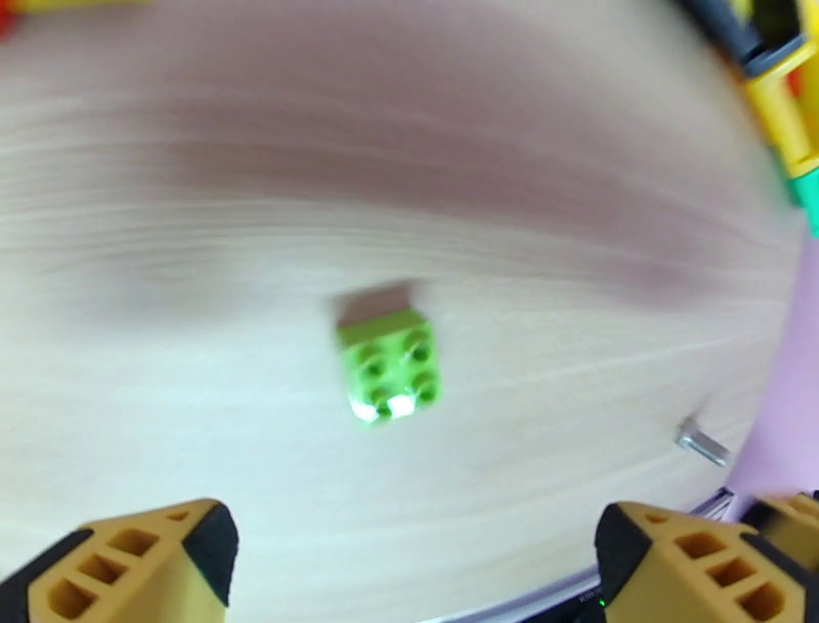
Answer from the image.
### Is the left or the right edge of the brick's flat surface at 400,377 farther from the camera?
the right edge

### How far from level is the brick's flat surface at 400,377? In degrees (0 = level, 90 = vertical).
9°

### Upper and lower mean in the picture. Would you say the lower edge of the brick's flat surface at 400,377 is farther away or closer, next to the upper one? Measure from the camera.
farther away

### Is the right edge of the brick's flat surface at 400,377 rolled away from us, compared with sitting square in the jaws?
yes

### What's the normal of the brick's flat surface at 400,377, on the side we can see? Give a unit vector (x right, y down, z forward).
(0.39, 0.15, -0.91)

